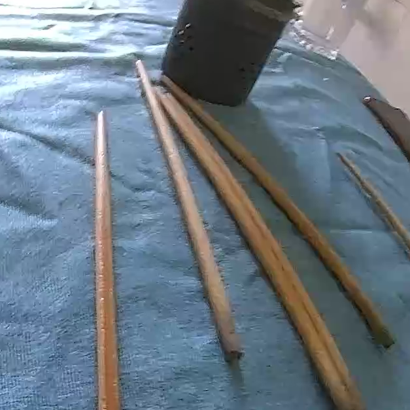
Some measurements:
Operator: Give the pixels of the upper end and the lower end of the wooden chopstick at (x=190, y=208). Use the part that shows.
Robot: (x=136, y=60) and (x=232, y=360)
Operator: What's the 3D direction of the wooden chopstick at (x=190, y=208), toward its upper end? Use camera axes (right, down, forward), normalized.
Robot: (-0.24, -0.72, 0.65)
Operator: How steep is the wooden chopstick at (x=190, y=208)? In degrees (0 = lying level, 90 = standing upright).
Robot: 0°
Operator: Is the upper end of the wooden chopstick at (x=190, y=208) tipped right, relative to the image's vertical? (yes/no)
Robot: no
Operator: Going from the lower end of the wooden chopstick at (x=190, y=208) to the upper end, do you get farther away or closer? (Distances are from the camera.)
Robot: farther away
